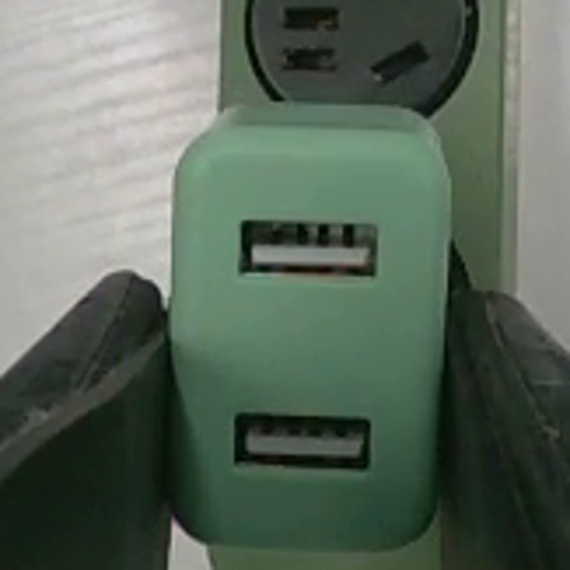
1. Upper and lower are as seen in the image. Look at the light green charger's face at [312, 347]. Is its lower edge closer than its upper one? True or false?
False
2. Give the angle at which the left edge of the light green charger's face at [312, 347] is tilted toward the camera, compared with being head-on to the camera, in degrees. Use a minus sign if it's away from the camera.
-2
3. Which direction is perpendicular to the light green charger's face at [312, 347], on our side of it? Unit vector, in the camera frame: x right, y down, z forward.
x=-0.06, y=0.17, z=-0.98
